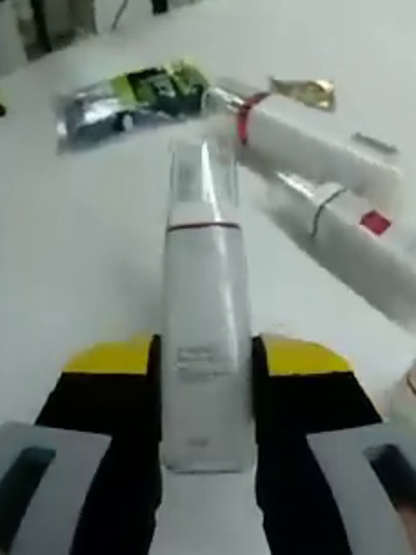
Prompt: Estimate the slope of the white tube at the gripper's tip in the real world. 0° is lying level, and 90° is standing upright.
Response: 12 deg

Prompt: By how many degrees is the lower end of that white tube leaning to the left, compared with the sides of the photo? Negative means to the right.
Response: 0

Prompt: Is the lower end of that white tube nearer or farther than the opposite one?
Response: nearer

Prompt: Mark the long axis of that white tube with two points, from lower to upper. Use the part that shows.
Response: [205, 472] and [202, 142]

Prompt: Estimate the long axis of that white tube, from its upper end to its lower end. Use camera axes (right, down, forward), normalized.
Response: x=0.01, y=0.92, z=-0.39

